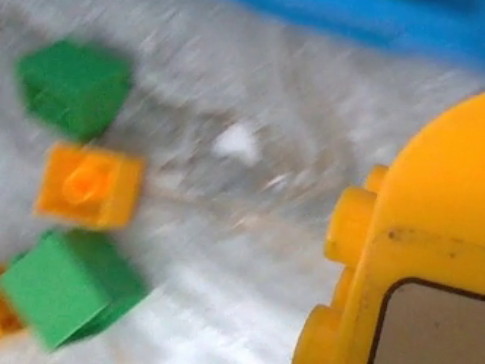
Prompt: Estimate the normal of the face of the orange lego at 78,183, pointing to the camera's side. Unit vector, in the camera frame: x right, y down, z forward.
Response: (-0.36, -0.03, -0.93)

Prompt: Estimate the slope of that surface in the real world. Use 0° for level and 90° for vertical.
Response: 3°

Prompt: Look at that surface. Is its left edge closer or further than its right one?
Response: further

